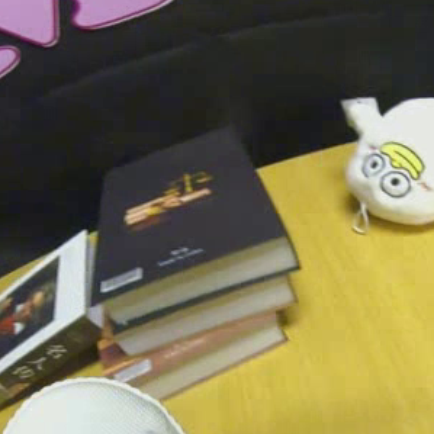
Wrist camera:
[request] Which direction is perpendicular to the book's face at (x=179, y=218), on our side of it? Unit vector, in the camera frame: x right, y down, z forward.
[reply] (-0.33, -0.78, -0.53)
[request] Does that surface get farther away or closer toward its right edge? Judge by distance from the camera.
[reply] closer
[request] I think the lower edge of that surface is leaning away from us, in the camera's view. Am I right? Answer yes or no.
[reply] no
